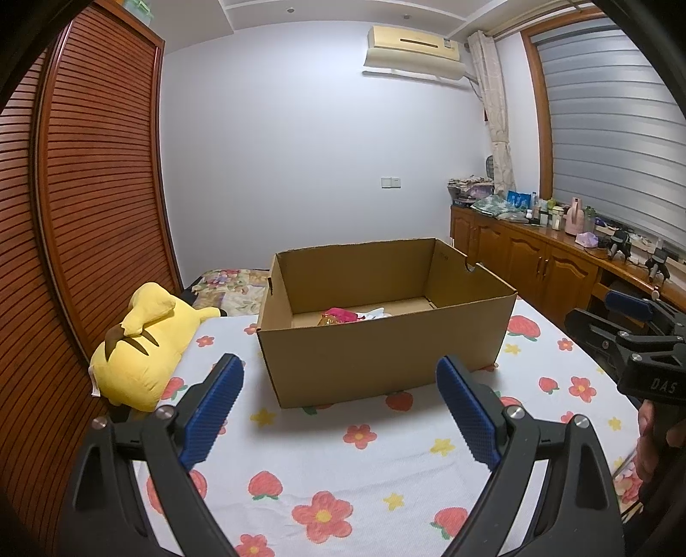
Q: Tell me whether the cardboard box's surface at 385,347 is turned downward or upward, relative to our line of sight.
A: Down.
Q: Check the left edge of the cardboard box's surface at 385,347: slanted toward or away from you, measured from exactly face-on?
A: Toward.
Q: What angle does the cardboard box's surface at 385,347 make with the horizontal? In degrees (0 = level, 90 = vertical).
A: 88 degrees.
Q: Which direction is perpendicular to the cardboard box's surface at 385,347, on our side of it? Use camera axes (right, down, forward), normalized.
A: [0.16, 0.44, -0.88]
